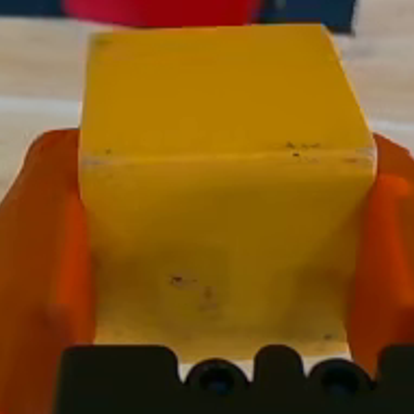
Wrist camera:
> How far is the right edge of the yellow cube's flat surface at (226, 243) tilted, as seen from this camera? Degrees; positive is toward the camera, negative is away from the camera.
-4
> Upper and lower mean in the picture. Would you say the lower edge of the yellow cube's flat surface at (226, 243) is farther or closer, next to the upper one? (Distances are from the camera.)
Farther
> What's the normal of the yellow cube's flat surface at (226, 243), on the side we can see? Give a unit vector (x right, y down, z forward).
x=0.03, y=0.64, z=-0.77
